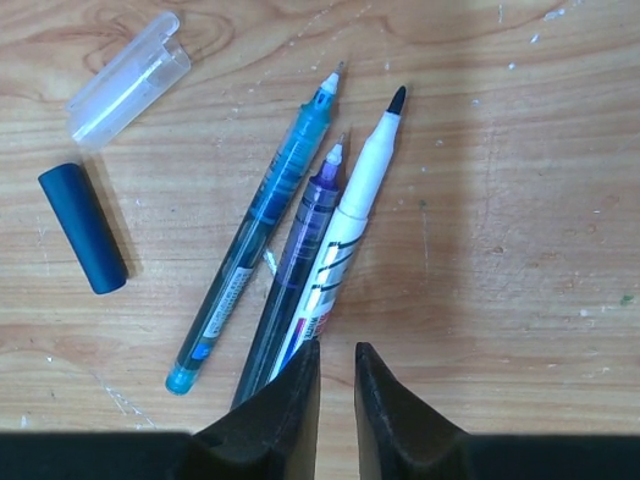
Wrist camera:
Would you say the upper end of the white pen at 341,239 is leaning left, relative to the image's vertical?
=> no
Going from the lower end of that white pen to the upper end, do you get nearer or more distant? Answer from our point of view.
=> nearer
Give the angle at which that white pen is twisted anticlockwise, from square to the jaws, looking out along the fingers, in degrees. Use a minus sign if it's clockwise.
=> -23
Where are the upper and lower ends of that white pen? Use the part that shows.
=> 405,87 and 281,383
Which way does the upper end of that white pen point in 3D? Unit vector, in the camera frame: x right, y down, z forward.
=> x=0.35, y=-0.88, z=-0.32
